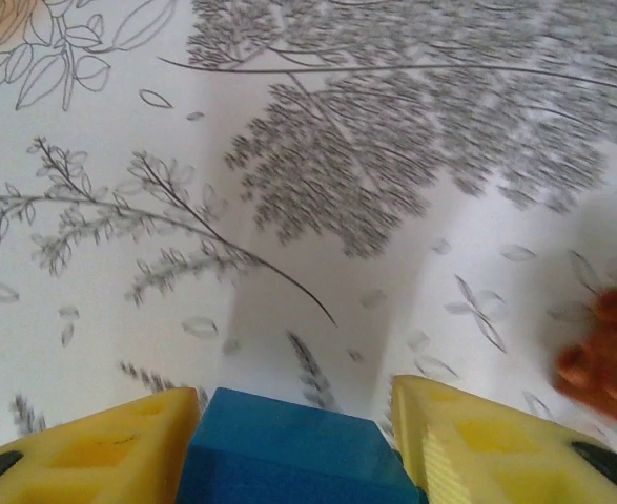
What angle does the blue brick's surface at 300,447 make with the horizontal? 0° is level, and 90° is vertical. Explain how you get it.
Normal (right, down, forward): x=0.18, y=-0.98, z=0.03
Up: x=0.05, y=-0.02, z=-1.00
Result: 90°

